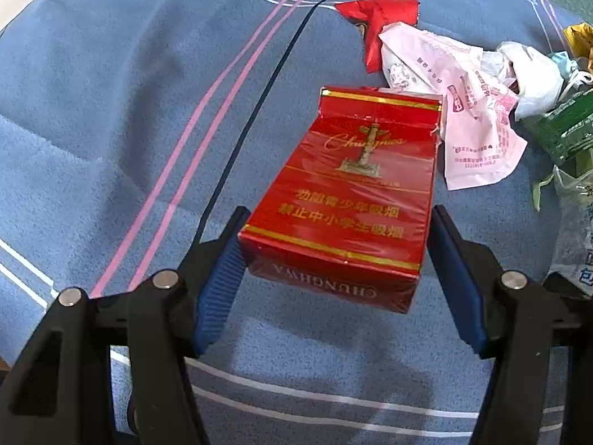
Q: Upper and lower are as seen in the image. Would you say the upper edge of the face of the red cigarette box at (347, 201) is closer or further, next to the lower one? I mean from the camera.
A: Further
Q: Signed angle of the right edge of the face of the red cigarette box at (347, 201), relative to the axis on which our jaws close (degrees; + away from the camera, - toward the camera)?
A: -2
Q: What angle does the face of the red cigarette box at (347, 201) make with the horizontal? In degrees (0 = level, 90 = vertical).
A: 26°
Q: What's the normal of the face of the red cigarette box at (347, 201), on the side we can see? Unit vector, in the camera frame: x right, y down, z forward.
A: x=-0.09, y=-0.70, z=-0.71
